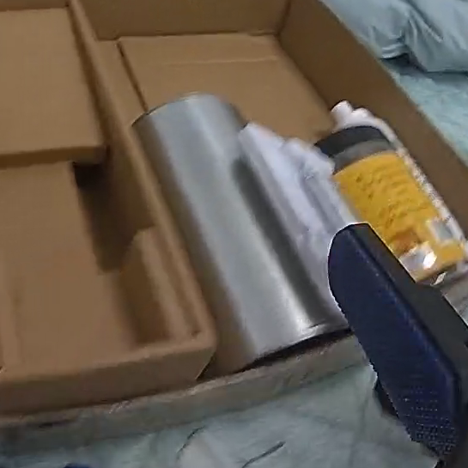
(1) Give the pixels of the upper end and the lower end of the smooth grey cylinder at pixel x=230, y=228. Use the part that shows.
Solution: x=174, y=99 and x=283, y=357
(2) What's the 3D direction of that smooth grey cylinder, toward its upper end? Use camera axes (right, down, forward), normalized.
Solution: (-0.35, -0.80, 0.49)
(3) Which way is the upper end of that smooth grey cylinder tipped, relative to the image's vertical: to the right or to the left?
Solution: To the left
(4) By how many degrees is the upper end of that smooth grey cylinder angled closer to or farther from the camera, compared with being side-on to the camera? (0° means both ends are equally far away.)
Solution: Farther from the camera by 32°
